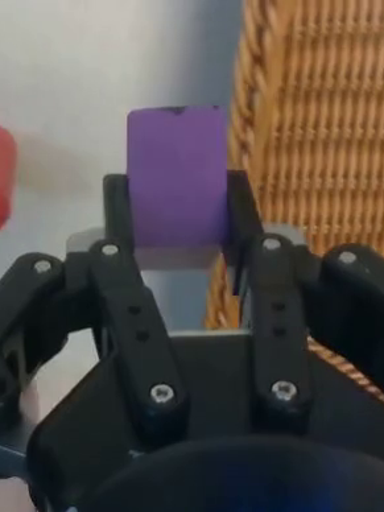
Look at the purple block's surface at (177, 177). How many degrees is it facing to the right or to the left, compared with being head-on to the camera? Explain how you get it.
Normal (right, down, forward): [0.07, -0.08, -0.99]
Result: 3 deg right.

